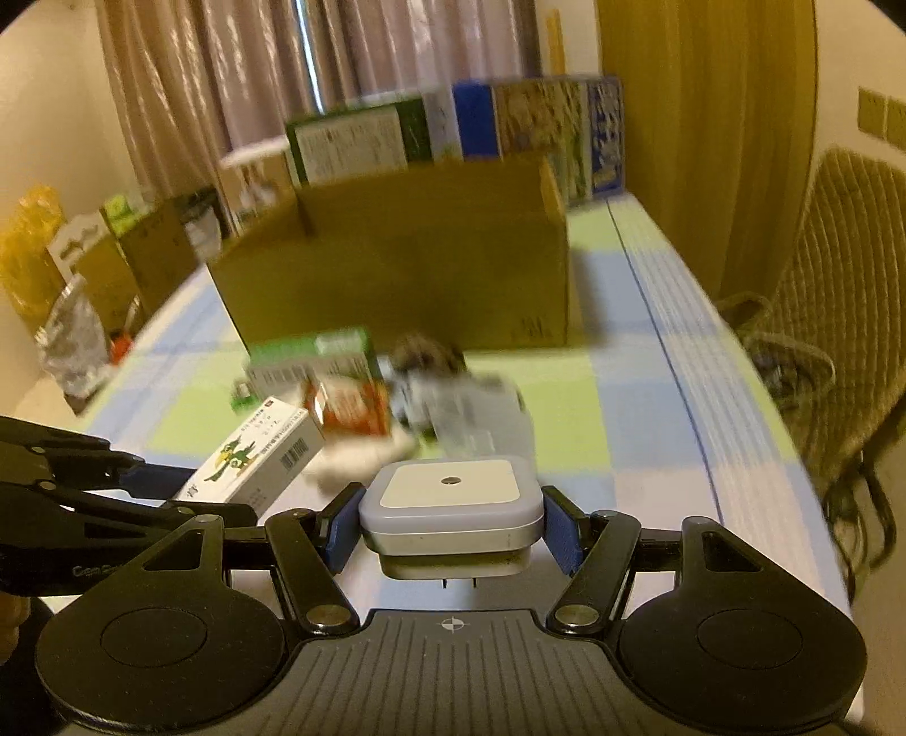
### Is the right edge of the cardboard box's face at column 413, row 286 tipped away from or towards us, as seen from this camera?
Towards.

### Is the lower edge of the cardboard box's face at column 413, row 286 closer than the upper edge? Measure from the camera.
No.

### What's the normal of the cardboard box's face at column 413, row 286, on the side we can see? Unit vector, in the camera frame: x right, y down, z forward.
[-0.11, 0.67, -0.74]

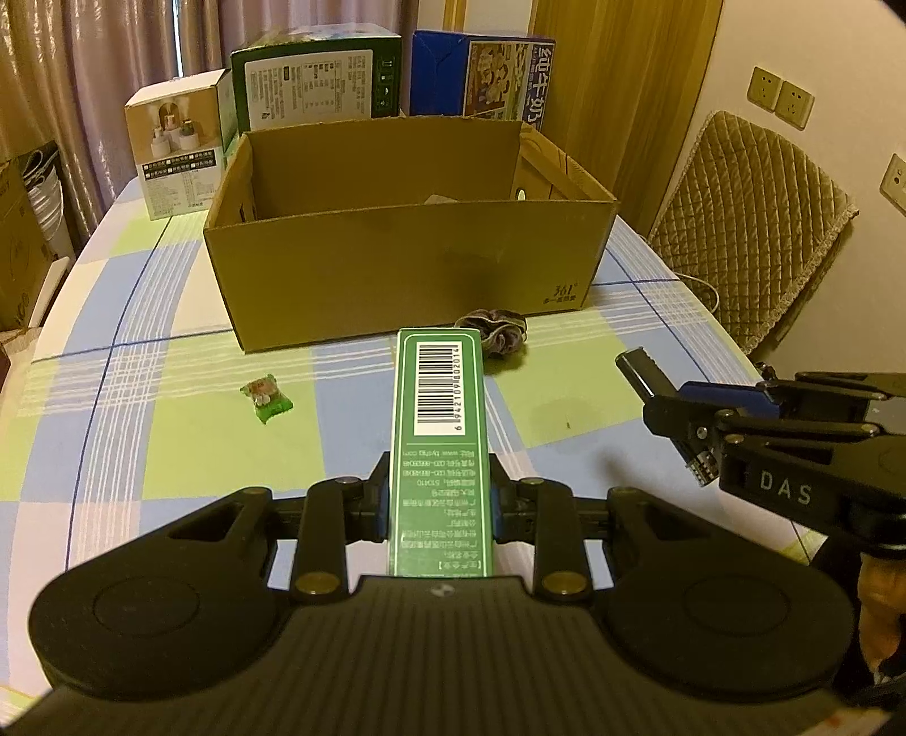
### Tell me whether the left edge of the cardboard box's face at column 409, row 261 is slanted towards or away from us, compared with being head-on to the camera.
Towards.

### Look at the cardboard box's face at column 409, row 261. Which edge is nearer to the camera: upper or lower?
Upper.

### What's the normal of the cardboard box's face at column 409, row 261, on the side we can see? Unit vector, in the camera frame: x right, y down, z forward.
[0.27, 0.77, -0.58]

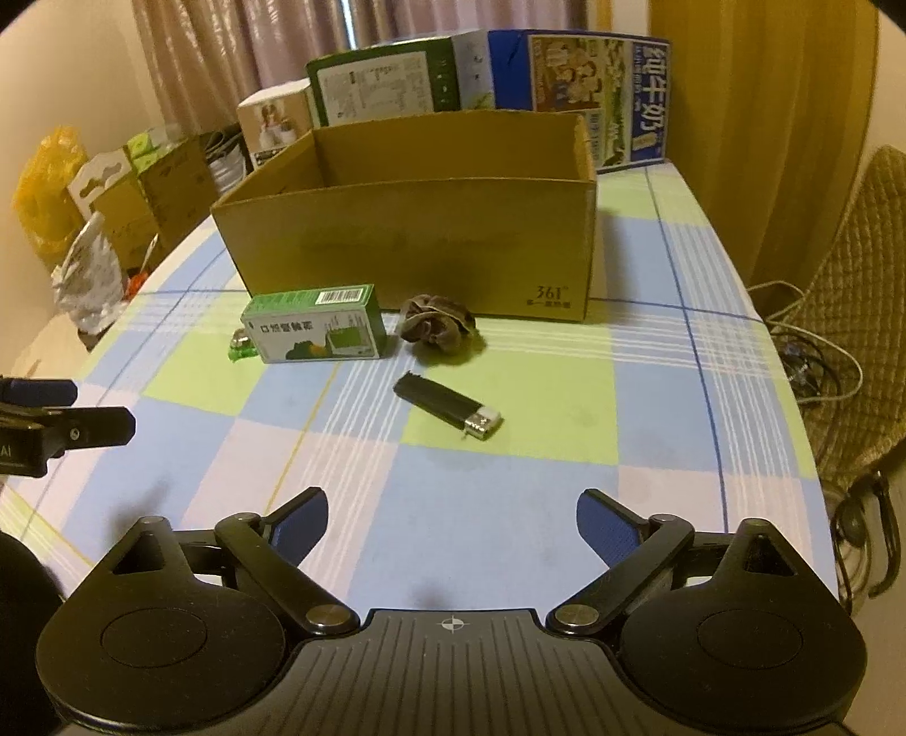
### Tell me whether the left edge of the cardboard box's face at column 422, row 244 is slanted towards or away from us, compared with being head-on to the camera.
Away.

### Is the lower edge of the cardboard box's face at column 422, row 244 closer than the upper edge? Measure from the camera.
No.

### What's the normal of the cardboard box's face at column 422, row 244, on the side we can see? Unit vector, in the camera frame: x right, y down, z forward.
[-0.20, 0.74, -0.64]

